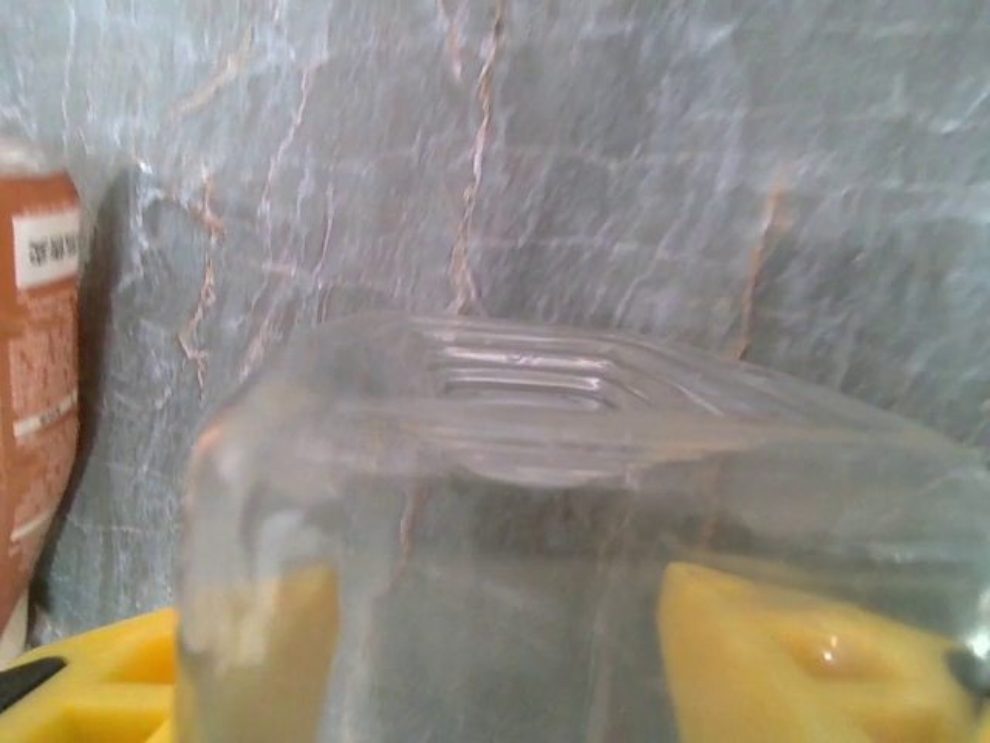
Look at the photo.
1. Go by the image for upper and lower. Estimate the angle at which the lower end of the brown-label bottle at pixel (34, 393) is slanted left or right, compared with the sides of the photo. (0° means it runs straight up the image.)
2° left
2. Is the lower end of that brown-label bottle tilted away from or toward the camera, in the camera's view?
away from the camera
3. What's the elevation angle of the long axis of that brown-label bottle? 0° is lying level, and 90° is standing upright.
6°
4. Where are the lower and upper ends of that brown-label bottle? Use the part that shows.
(26, 624) and (41, 169)
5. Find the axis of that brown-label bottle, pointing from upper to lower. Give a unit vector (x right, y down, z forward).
[-0.30, 0.88, 0.36]
